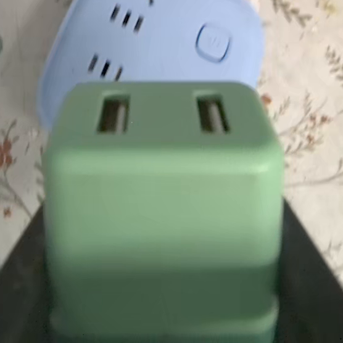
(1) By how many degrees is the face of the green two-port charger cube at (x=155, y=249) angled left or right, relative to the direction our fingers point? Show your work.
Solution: Normal (right, down, forward): x=0.05, y=0.55, z=-0.83
Fingers: x=-0.03, y=-0.77, z=0.63
Result: 1 deg right
